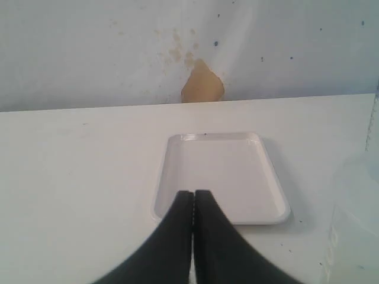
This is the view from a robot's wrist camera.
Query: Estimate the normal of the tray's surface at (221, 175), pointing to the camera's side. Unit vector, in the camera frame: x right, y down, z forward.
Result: [-0.05, -0.86, -0.51]
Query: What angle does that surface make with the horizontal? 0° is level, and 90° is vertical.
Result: 0°
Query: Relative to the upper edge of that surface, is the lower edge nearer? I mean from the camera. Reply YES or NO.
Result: YES
